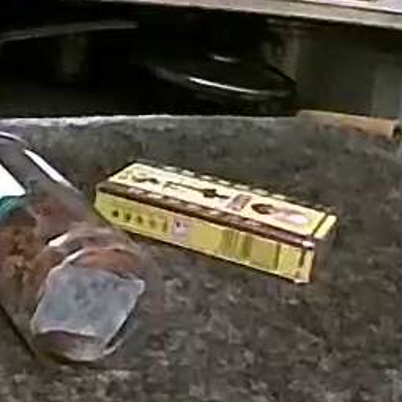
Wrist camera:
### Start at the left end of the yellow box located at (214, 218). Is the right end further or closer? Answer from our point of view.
Closer.

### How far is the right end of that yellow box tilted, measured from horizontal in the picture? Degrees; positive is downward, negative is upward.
16

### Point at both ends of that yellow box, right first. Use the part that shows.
(328, 251) and (98, 185)

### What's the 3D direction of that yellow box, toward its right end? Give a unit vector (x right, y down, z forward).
[0.92, 0.25, -0.29]

